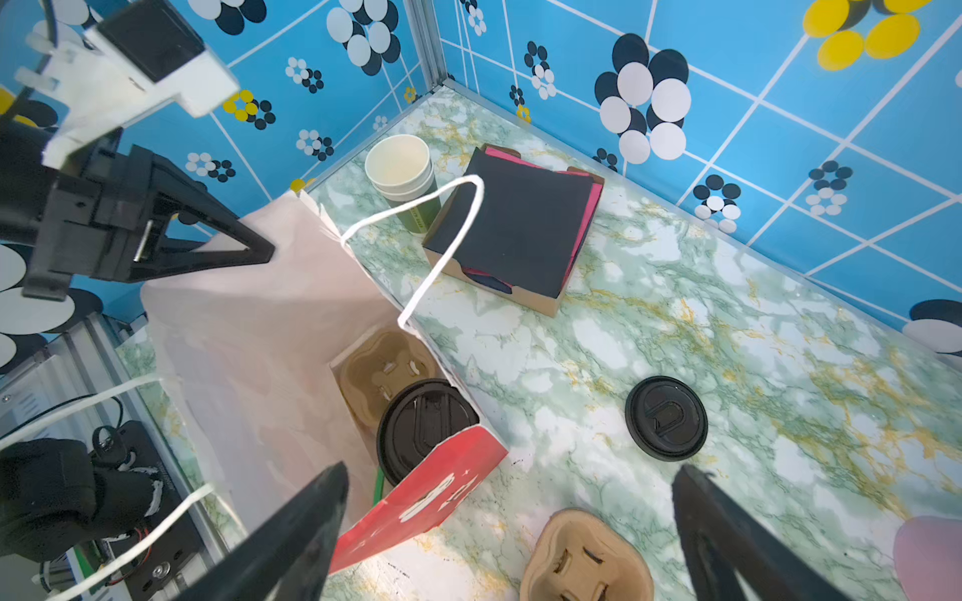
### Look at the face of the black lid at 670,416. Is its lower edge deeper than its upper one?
no

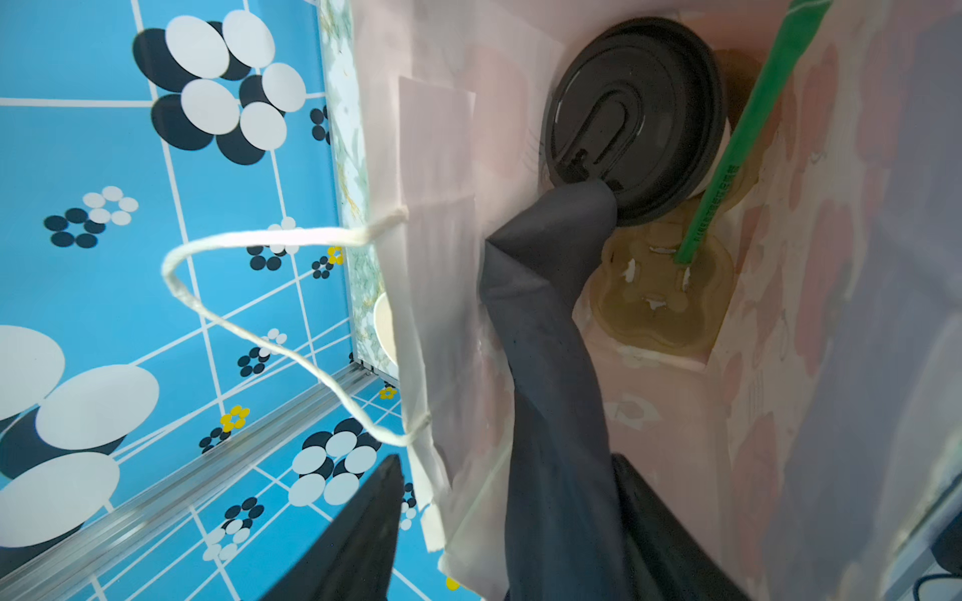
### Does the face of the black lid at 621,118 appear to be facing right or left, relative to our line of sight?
left

